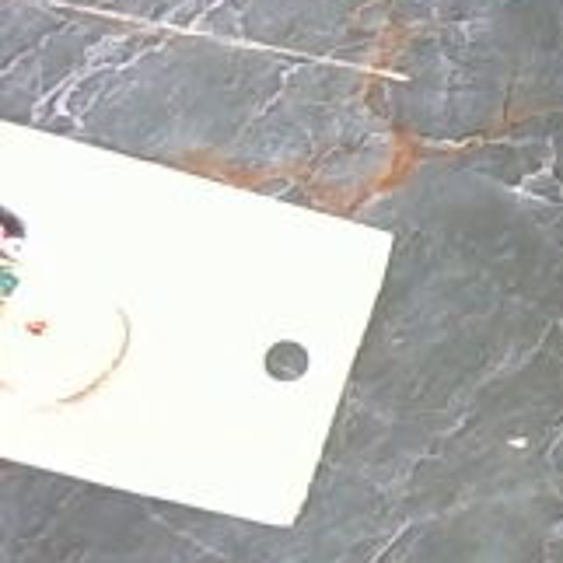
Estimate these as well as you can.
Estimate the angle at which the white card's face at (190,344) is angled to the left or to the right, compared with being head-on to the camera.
15 degrees to the left

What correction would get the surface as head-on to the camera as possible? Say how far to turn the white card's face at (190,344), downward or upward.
turn it 7 degrees downward

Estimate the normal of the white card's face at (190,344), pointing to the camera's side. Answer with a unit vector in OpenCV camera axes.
(-0.21, -0.16, -0.96)

